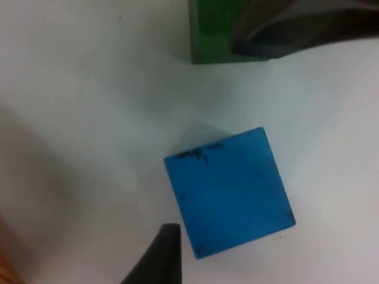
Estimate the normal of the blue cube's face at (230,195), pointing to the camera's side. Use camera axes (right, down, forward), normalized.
(0.05, -0.09, -1.00)
